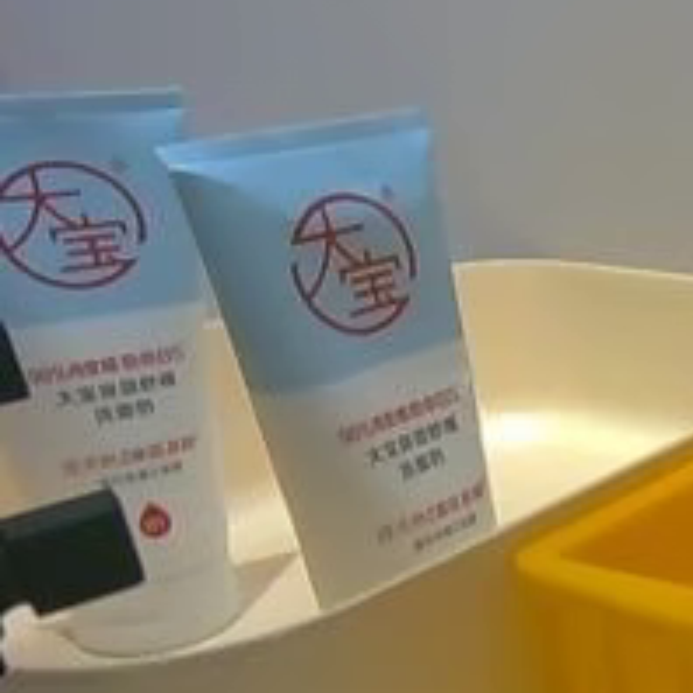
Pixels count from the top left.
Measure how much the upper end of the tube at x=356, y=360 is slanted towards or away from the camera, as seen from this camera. towards by 6 degrees
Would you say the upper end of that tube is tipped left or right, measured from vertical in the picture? left
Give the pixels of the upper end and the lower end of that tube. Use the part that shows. x=303, y=118 and x=406, y=590
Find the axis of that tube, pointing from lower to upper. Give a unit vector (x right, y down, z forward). (-0.17, -0.98, -0.08)
